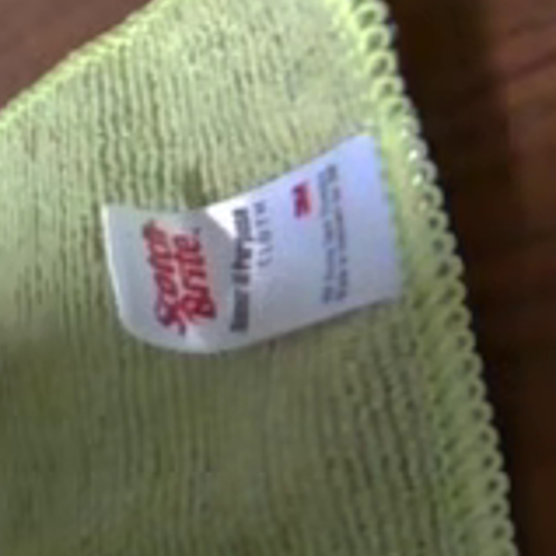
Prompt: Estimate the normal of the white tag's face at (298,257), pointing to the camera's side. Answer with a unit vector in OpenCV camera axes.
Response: [-0.55, -0.17, -0.82]

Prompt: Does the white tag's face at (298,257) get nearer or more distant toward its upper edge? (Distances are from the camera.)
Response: more distant

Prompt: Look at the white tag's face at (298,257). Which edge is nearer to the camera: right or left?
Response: right

